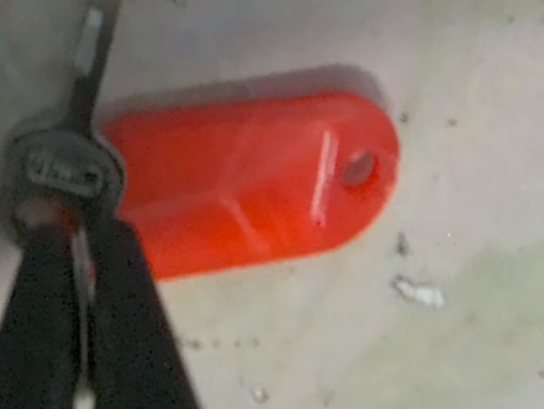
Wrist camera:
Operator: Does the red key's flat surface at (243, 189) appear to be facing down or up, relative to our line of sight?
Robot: down
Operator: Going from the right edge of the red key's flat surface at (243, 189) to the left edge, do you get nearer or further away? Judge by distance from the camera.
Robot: nearer
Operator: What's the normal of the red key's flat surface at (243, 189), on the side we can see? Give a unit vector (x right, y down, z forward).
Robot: x=0.47, y=0.51, z=-0.71
